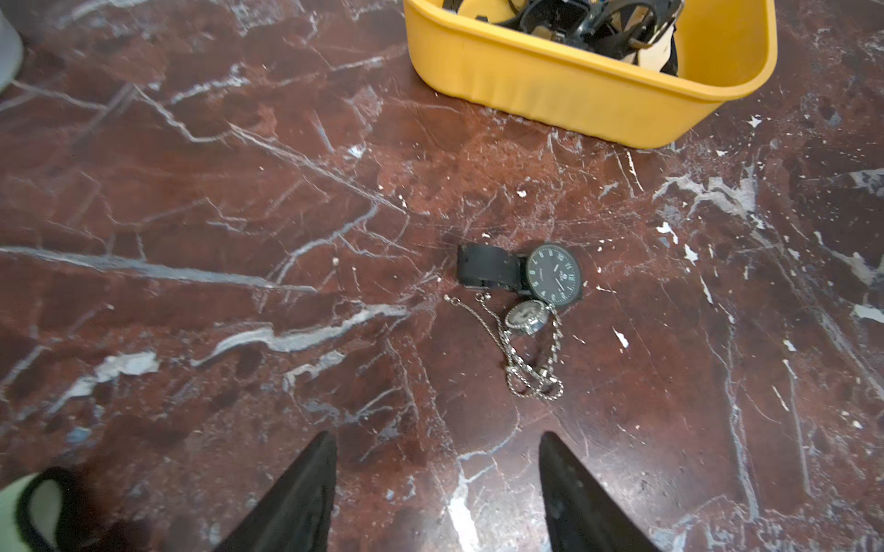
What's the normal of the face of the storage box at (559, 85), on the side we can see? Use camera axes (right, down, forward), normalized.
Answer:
(-0.25, 0.96, -0.10)
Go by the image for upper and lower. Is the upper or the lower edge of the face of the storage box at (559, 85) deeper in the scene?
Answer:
Lower
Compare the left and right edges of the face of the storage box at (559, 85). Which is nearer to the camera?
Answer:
Right
